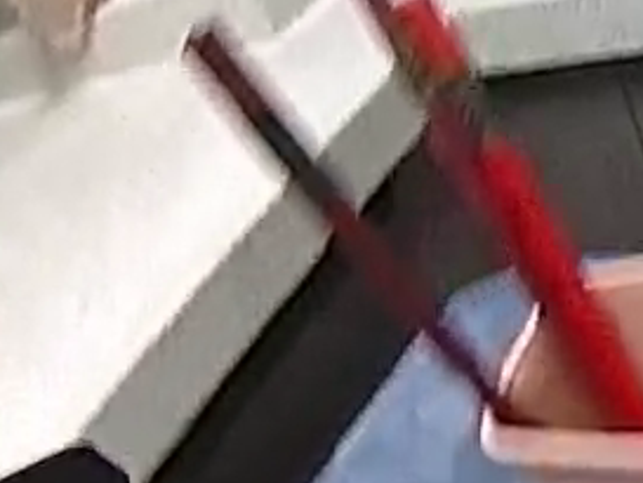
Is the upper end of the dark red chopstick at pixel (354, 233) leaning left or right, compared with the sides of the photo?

Left.

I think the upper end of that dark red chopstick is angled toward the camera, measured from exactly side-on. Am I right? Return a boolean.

True

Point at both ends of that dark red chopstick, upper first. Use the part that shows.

(194, 29) and (522, 432)

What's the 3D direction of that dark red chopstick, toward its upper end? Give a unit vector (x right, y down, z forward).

[-0.62, -0.72, -0.32]

